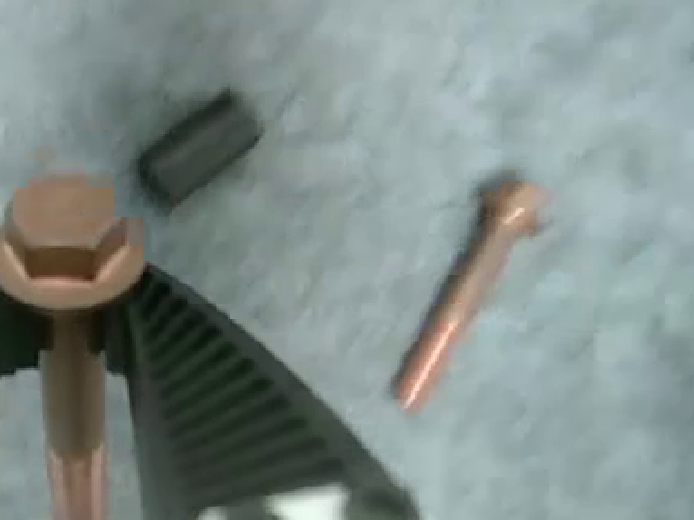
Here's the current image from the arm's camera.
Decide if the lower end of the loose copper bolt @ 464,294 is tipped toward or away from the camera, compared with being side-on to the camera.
toward
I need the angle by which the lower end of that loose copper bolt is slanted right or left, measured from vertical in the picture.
30 deg left
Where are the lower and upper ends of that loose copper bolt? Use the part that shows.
400,406 and 529,182
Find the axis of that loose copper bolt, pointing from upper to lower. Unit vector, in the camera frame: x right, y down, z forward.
[-0.51, 0.85, -0.16]
